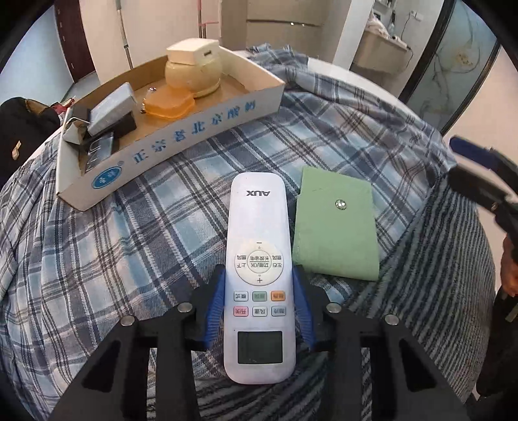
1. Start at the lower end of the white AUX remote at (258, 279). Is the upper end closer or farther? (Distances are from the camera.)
farther
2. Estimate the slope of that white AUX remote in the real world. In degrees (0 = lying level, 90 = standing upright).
5 degrees
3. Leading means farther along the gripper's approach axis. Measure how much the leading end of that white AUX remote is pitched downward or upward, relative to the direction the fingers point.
45 degrees up
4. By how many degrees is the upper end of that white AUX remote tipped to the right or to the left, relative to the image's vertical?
2 degrees left
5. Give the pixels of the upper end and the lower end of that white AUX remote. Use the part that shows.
(255, 172) and (262, 384)
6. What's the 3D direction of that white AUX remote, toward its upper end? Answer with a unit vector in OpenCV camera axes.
(-0.03, -0.85, 0.53)
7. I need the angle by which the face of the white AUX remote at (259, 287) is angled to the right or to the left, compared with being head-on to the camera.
2 degrees right
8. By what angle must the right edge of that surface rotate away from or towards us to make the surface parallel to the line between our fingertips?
turn it 1 degree towards us
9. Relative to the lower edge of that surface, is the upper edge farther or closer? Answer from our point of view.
farther
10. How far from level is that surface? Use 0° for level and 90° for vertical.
6 degrees
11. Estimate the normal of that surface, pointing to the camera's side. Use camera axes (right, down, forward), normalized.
(0.03, -0.52, -0.85)
